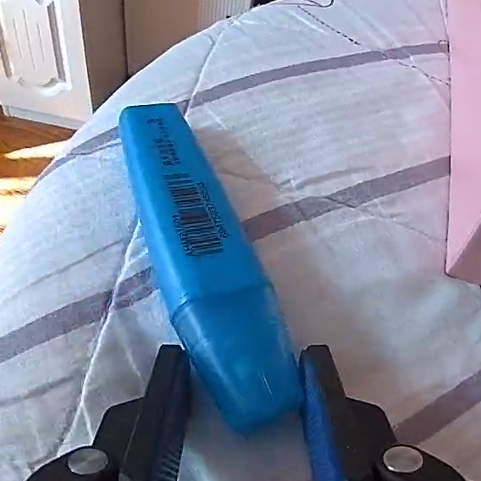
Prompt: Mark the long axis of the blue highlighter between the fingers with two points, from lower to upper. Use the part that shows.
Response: (272, 422) and (140, 102)

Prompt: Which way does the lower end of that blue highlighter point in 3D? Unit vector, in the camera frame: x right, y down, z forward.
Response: [0.35, 0.74, -0.57]

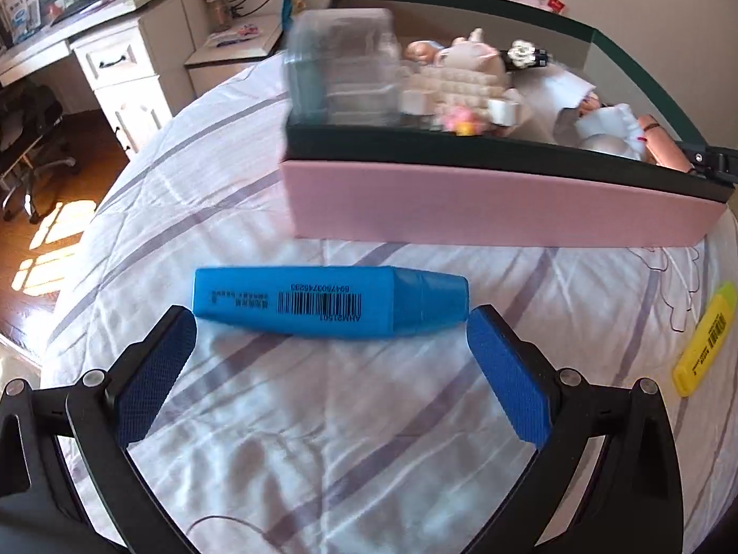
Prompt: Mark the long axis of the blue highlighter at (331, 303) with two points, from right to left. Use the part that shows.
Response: (469, 302) and (193, 292)

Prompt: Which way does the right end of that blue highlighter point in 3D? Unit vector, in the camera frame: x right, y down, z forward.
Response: [1.00, 0.02, 0.03]

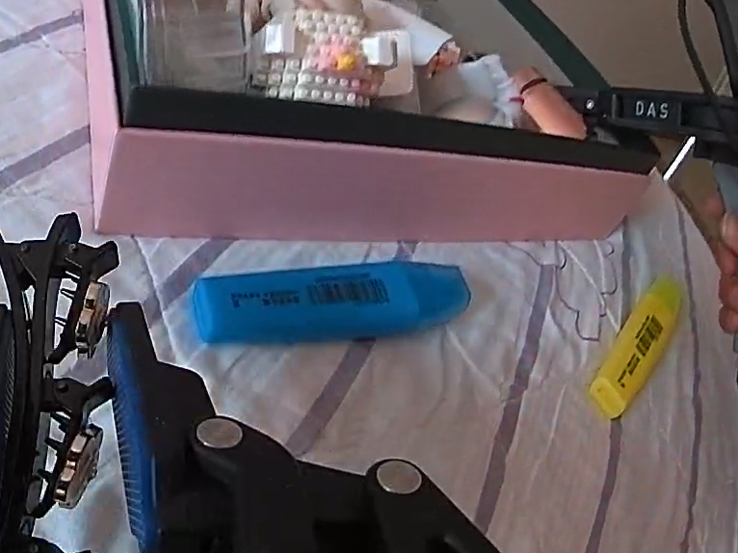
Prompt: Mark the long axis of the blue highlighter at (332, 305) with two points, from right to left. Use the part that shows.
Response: (469, 288) and (193, 315)

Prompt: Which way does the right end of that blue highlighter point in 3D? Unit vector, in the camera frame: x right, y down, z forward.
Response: [0.85, -0.06, 0.53]

